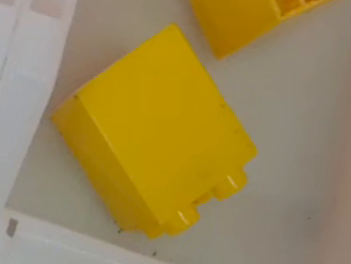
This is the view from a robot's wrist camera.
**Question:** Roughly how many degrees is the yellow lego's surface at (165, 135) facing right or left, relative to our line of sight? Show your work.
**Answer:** Normal (right, down, forward): (0.34, -0.16, -0.93)
Result: Right by 20°

